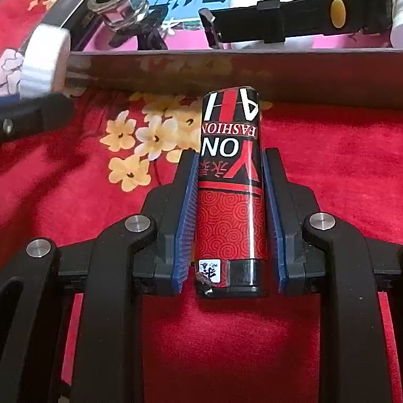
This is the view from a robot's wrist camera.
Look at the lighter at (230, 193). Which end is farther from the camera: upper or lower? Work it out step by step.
Ends: upper (229, 87); lower (232, 298)
Axis, lower to upper (right, down, forward): (0.03, -0.95, 0.30)
Result: Upper.
